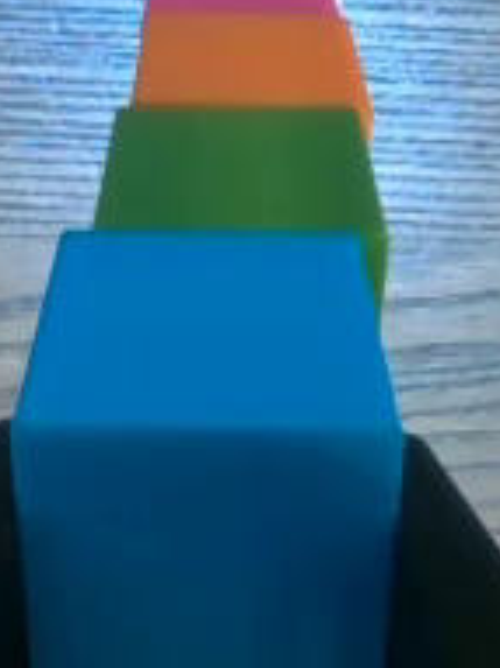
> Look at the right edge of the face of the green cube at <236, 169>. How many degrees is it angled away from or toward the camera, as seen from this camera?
Away by 1 degree
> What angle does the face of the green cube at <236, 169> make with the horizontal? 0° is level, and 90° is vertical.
80 degrees
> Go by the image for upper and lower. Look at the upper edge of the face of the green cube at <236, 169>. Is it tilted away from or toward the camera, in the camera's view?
Away
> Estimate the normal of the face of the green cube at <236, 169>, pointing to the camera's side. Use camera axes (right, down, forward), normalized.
x=0.02, y=-0.70, z=-0.72
